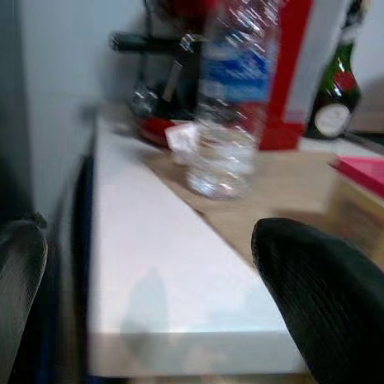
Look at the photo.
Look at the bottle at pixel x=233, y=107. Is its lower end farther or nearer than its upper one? farther
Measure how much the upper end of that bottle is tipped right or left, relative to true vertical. 2 degrees left
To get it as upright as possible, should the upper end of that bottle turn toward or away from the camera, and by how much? turn it 4 degrees away from the camera
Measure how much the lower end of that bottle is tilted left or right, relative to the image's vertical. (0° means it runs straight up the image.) 8 degrees left
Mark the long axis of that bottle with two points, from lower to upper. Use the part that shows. x=220, y=199 and x=248, y=0
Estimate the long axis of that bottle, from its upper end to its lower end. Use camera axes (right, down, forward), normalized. x=-0.08, y=0.89, z=0.44
